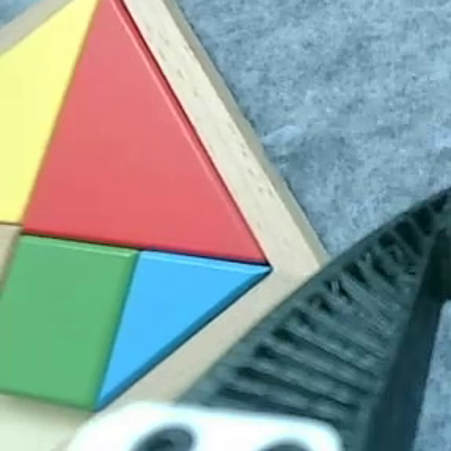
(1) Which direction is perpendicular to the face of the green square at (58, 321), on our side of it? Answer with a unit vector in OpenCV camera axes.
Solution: (-0.56, -0.16, -0.82)
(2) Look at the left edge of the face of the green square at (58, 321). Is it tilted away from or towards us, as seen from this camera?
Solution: Away from us.
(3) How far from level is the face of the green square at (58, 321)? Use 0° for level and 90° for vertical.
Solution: 1°.
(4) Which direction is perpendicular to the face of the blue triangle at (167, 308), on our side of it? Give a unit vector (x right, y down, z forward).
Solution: (-0.55, -0.16, -0.82)
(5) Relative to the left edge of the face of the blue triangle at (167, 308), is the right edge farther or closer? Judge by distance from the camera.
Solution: Closer.
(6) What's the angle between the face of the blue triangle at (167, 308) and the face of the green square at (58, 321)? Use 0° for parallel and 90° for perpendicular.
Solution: 0°.
